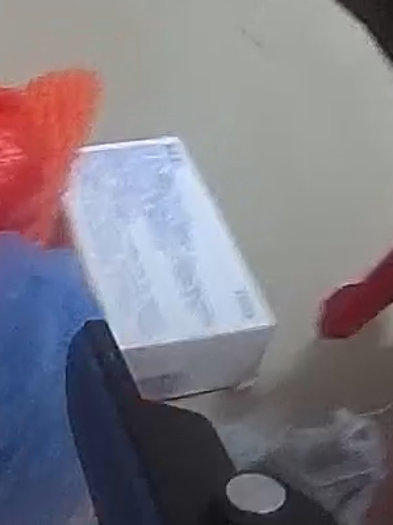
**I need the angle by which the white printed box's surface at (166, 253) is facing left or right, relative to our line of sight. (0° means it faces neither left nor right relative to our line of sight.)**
Right by 11°

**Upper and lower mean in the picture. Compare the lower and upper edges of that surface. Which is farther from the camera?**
The upper edge

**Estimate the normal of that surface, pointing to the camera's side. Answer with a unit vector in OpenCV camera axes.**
[0.15, -0.71, -0.69]

